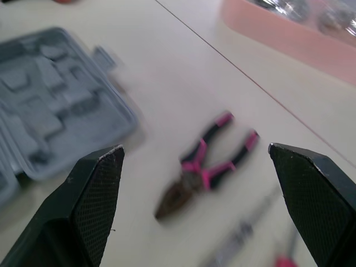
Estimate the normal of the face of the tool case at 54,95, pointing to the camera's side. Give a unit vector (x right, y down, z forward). [0.11, -0.48, -0.87]
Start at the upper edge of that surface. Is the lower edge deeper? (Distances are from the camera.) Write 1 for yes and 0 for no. 0
